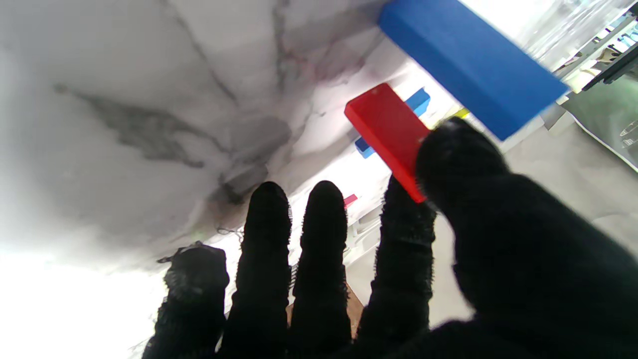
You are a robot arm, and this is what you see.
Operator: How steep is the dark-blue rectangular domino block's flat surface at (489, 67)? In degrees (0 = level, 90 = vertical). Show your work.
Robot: Normal (right, down, forward): x=0.05, y=-0.30, z=-0.95
Up: x=0.58, y=0.77, z=-0.27
Result: 87°
